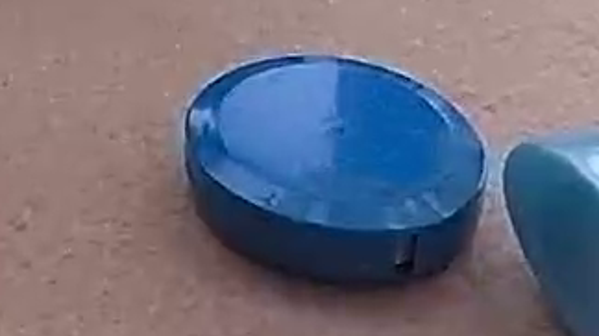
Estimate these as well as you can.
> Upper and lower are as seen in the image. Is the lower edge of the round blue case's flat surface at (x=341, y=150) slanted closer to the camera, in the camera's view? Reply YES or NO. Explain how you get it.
Normal (right, down, forward): [0.06, -0.76, -0.65]
Result: YES
